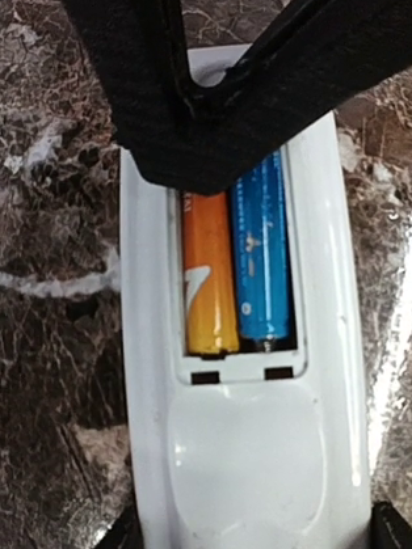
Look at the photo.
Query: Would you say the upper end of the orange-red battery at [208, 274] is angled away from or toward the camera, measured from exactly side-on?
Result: Away.
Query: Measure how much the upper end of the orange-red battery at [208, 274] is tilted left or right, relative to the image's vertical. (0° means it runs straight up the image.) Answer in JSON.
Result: {"direction": "left", "degrees": 4}
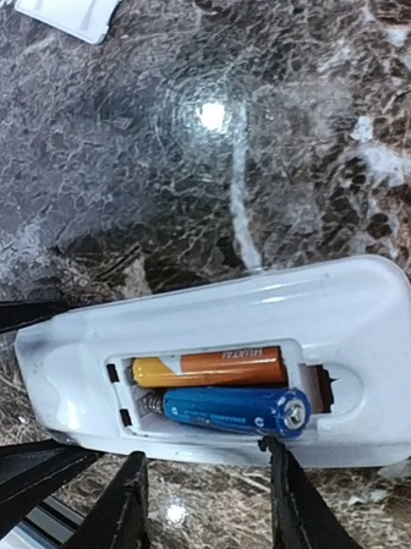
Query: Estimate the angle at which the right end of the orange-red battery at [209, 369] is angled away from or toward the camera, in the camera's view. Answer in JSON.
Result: {"direction": "toward", "degrees": 32}
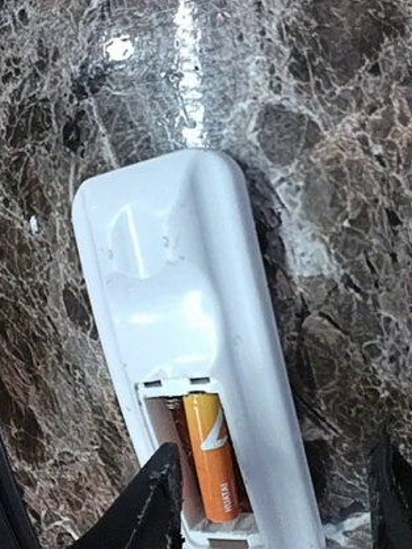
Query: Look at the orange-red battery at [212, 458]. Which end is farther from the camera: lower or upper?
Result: The lower end.
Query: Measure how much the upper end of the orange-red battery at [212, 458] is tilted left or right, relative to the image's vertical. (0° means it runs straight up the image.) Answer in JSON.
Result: {"direction": "left", "degrees": 10}
